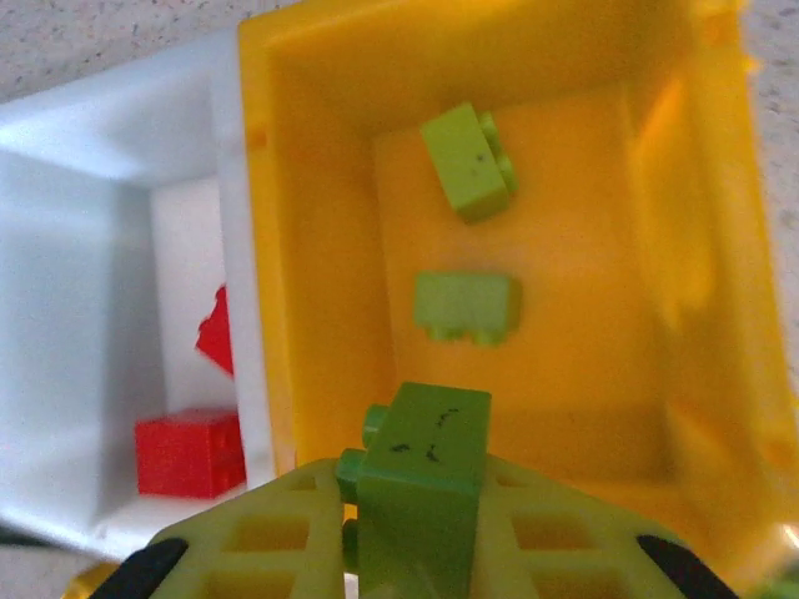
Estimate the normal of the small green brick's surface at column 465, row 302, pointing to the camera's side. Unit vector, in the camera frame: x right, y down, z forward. [-0.33, -0.03, -0.94]
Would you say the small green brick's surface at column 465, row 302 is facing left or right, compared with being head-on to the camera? left
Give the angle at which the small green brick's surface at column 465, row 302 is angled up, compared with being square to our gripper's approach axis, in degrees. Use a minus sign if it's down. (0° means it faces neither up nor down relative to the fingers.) 27
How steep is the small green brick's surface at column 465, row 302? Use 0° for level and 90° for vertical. 1 degree
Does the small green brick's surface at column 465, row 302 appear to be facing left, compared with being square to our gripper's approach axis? yes
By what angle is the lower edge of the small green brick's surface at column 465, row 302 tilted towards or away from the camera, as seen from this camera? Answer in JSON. {"direction": "towards", "degrees": 1}
